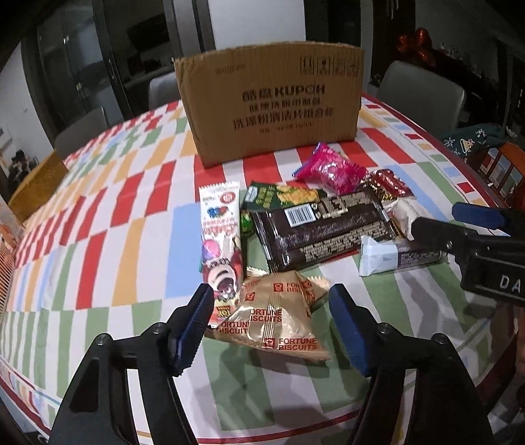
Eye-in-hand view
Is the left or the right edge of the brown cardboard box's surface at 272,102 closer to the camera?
the left edge
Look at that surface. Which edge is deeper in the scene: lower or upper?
the lower edge
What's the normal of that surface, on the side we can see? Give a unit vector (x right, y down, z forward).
(0.23, 0.75, -0.62)
